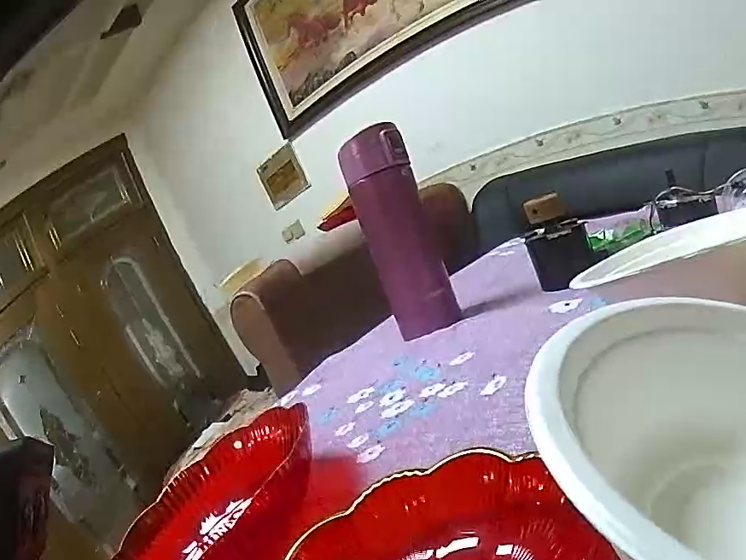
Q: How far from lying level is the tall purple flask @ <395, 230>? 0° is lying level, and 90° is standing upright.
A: 85 degrees
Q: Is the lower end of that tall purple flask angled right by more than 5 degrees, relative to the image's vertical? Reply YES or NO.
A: YES
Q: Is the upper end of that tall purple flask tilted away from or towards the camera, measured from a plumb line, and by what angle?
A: 4 degrees away from the camera
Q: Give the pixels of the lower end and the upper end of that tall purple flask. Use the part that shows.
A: <433, 332> and <360, 130>
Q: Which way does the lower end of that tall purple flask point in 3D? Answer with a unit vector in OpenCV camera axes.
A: [0.39, 0.92, 0.03]
